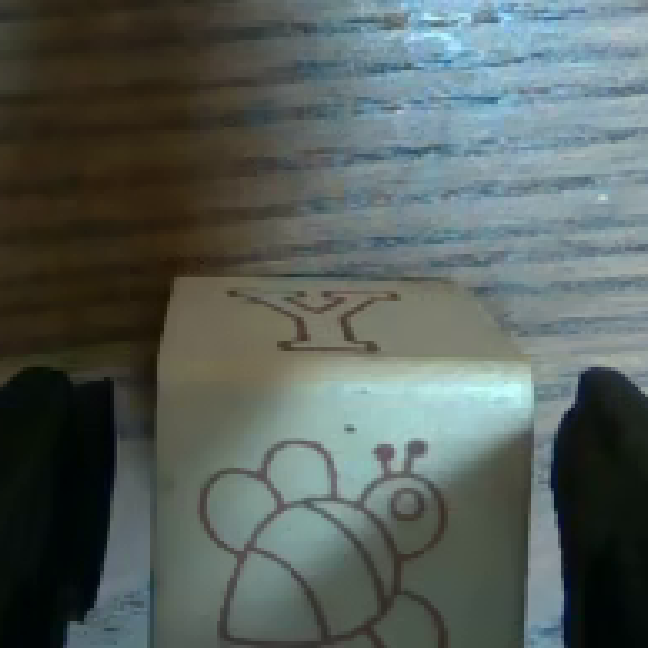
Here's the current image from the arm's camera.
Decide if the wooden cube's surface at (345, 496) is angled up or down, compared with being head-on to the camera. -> Down
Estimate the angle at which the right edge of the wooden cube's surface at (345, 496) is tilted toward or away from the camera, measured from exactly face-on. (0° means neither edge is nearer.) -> 3 degrees away
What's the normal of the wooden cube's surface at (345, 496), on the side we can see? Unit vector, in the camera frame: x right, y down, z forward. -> x=0.04, y=0.22, z=-0.97
